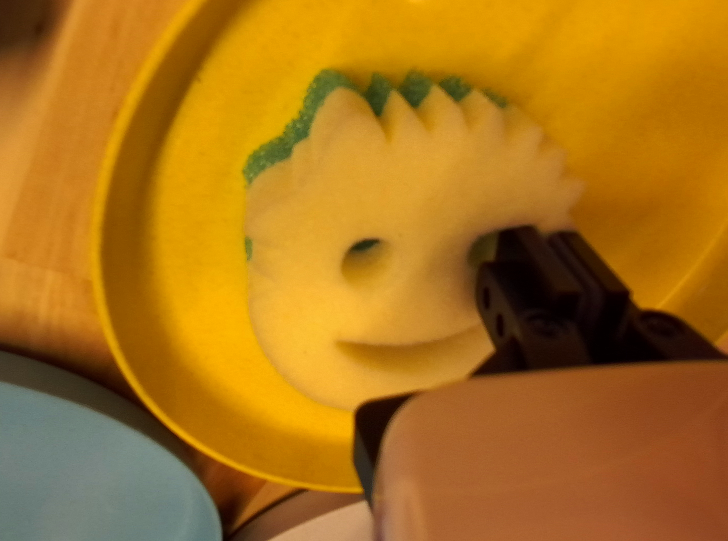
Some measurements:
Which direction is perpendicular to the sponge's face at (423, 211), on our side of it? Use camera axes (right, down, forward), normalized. x=0.21, y=0.46, z=-0.86
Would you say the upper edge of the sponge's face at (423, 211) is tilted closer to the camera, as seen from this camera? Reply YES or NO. YES
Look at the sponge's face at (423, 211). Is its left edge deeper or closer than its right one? Closer
